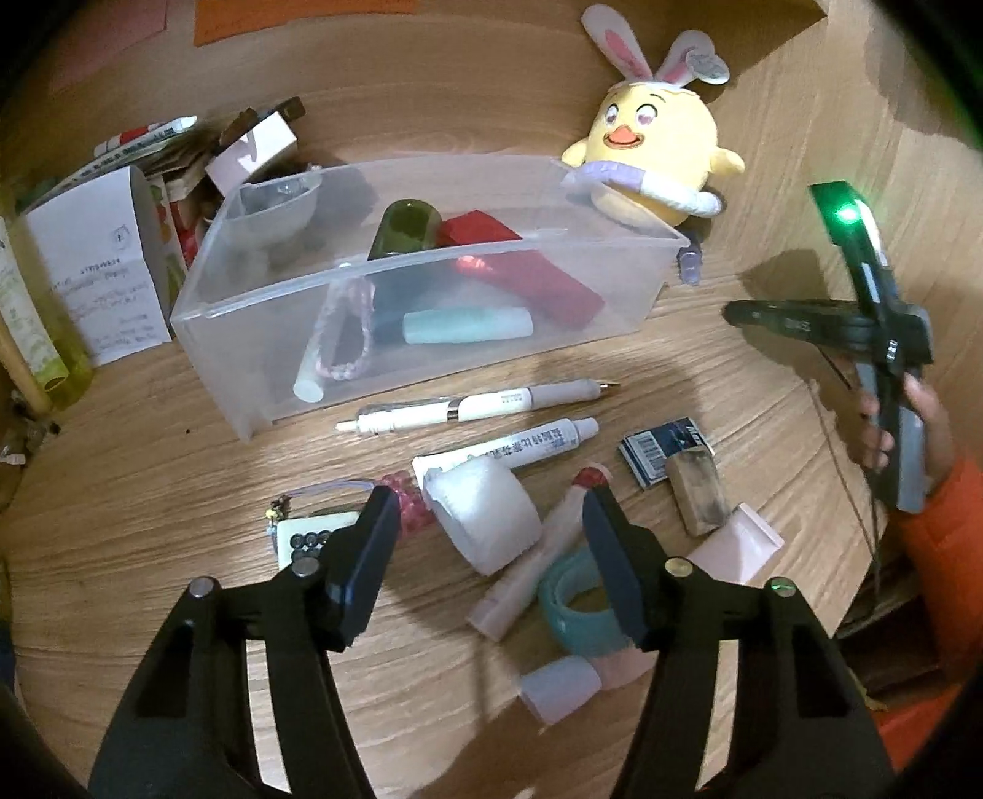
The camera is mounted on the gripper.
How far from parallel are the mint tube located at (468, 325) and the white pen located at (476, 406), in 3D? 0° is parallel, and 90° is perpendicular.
15°
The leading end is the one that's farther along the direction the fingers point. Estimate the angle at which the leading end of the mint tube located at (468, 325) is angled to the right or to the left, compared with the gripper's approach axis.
61° right
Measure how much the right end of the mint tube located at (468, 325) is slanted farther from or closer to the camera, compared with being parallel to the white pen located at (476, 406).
15° farther
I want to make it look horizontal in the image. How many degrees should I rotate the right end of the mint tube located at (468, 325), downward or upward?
turn it 4° down
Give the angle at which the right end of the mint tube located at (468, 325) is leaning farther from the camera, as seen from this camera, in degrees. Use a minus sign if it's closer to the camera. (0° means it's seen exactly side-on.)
27
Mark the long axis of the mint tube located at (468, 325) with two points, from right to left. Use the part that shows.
(533, 322) and (403, 330)
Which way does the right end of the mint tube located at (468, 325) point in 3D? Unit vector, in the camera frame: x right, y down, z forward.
x=0.87, y=-0.15, z=0.47
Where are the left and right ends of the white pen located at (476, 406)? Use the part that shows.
(336, 427) and (616, 385)
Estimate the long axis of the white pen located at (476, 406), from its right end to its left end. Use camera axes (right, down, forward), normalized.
x=-0.96, y=0.14, z=-0.22
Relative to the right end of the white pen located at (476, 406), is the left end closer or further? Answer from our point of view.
closer
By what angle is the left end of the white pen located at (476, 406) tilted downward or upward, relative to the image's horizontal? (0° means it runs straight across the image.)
9° down
